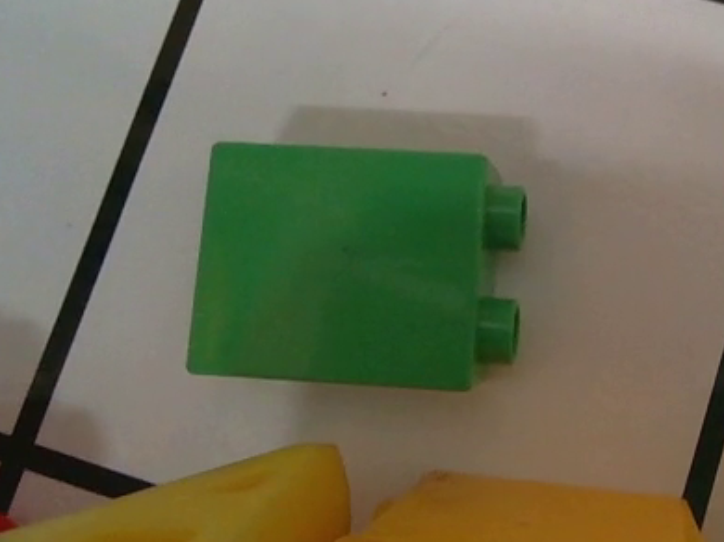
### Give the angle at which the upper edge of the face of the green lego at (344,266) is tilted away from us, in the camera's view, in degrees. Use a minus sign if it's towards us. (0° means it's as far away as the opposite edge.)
3

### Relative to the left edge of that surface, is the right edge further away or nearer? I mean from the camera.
nearer

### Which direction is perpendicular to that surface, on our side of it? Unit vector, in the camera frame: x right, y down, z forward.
[-0.31, -0.04, -0.95]

